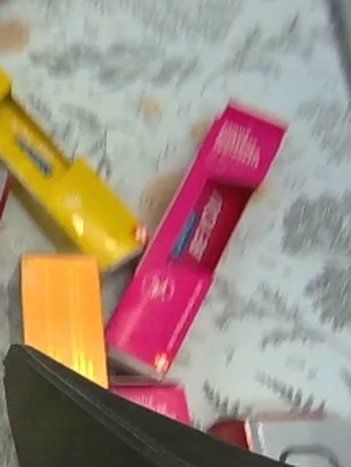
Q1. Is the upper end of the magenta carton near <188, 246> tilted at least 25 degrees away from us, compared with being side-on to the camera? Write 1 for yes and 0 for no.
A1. 1

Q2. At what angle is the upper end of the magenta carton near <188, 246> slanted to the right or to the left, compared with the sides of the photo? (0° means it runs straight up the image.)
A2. 28 degrees to the right

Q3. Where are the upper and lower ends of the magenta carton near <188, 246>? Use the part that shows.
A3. <259, 113> and <124, 366>

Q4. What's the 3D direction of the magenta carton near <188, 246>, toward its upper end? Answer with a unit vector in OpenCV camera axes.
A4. (0.36, -0.76, 0.54)

